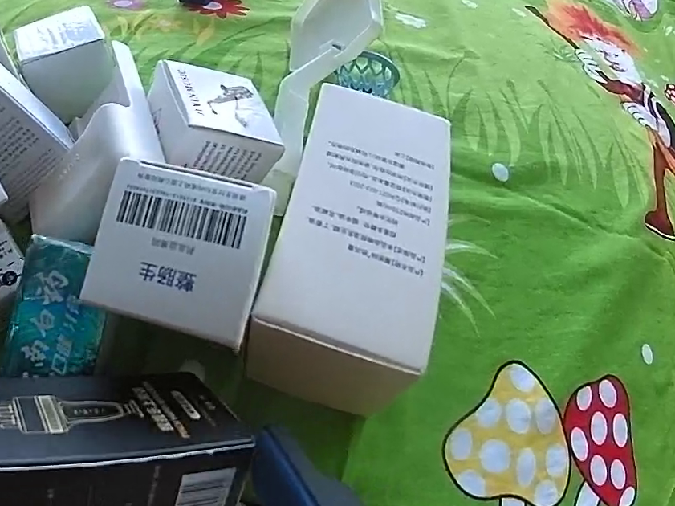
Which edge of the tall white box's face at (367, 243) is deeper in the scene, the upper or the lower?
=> the upper edge
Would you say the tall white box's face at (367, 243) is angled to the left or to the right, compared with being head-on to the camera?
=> to the right
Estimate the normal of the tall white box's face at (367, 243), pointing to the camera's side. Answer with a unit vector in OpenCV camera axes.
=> (0.20, -0.50, -0.84)
